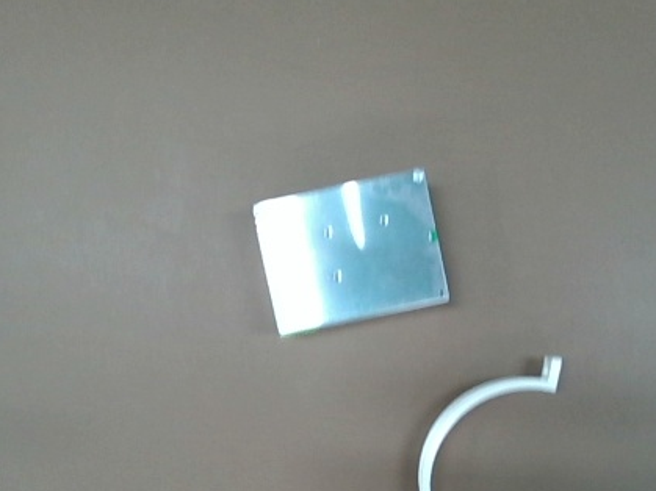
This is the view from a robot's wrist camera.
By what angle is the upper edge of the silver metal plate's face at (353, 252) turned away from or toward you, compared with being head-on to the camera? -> Away by 6 degrees.
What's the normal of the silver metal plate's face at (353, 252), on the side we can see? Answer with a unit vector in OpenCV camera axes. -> [-0.04, -0.11, -0.99]
